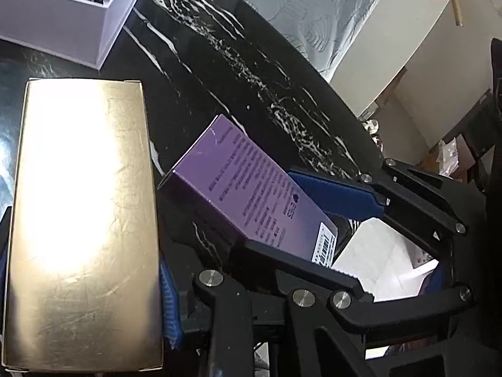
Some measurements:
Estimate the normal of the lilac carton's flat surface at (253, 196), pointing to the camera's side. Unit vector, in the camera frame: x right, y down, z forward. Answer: (0.61, -0.46, -0.65)
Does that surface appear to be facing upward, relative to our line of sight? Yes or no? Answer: yes
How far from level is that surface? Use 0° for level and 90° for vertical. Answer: 8 degrees
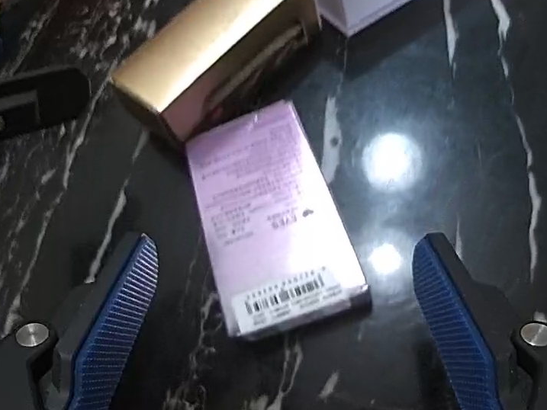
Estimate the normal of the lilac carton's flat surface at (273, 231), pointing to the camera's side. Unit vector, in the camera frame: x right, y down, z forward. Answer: (-0.25, -0.45, -0.85)
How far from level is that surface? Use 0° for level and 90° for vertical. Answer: 0 degrees
